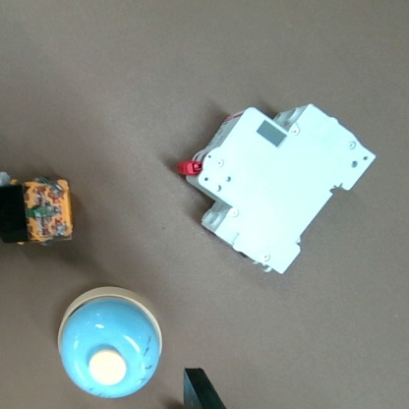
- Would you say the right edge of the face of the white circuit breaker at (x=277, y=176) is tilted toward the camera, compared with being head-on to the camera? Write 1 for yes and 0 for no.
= 0
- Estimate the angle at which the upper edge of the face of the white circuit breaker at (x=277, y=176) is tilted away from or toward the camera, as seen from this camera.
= toward by 2 degrees
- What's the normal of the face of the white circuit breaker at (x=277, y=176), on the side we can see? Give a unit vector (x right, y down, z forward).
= [0.22, 0.10, -0.97]
